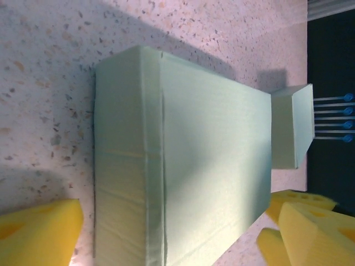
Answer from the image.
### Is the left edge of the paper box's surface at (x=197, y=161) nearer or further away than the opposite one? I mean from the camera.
nearer

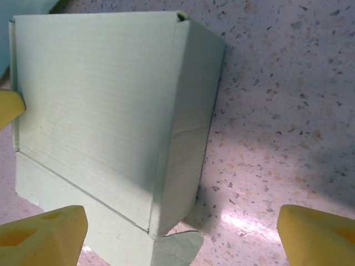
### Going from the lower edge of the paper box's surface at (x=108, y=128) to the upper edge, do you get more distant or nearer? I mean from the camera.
nearer

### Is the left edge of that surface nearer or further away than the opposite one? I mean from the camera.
further away

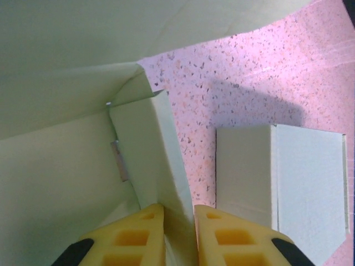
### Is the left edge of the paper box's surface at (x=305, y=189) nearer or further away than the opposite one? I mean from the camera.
nearer

